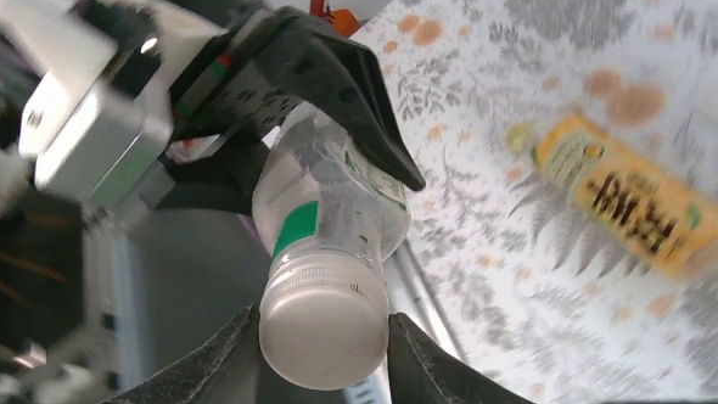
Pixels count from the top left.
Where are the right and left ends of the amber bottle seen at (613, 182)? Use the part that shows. (714, 261) and (525, 113)
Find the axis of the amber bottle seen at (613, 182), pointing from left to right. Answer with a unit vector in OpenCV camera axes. [0.47, 0.62, -0.63]
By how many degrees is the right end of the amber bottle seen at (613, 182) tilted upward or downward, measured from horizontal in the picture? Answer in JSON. {"direction": "down", "degrees": 38}
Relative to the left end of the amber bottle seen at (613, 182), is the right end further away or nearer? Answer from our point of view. Nearer
